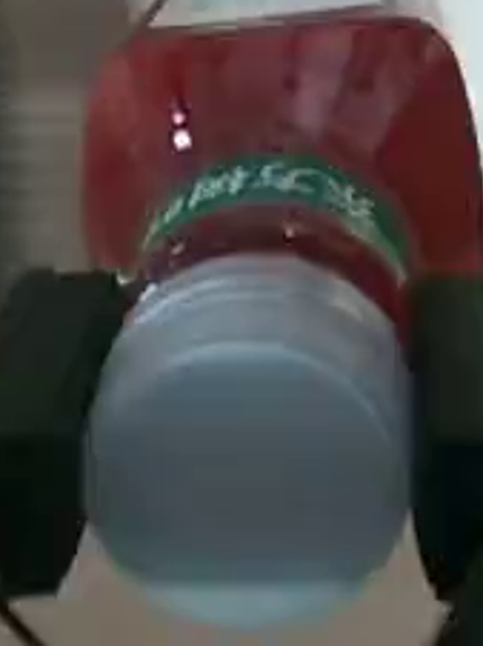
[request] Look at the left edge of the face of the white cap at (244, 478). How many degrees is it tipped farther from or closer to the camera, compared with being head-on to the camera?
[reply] 9 deg farther.
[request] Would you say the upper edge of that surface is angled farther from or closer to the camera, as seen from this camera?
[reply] Closer.
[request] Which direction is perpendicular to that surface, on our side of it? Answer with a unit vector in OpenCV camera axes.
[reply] [-0.13, 0.53, -0.84]
